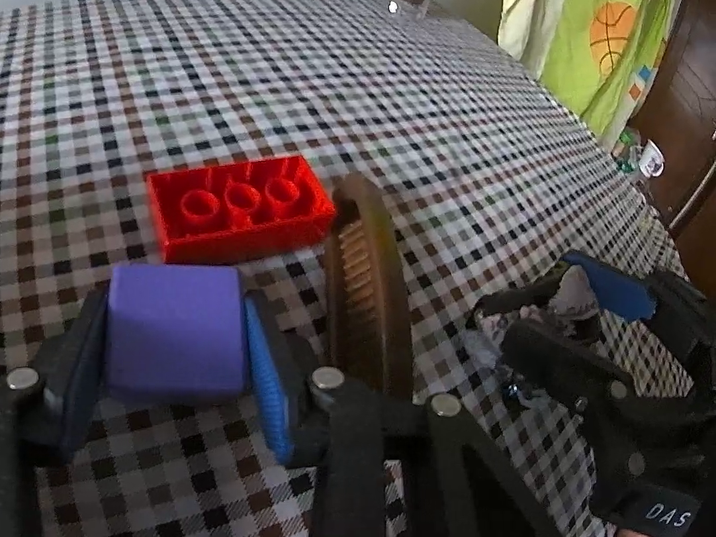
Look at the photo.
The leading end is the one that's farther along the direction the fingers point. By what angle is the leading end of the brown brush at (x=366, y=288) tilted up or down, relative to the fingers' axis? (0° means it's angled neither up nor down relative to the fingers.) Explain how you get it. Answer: Ends: upper (x=348, y=174); lower (x=373, y=403)
Axis, lower to upper (right, down, forward): x=-0.12, y=-0.90, z=0.43
Fingers: x=-0.42, y=-0.42, z=0.80
Result: 39° up.
